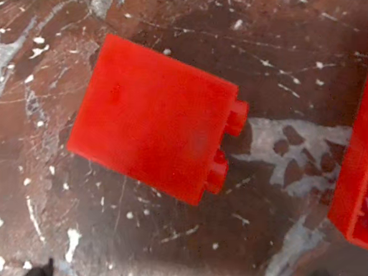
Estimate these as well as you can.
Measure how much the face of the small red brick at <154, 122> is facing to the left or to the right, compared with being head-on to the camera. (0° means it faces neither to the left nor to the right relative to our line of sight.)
6 degrees left
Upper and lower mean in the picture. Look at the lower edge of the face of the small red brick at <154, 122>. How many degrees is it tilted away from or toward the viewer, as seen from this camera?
4 degrees away
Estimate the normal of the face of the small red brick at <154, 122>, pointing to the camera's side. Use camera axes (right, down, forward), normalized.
(-0.04, 0.11, -0.99)
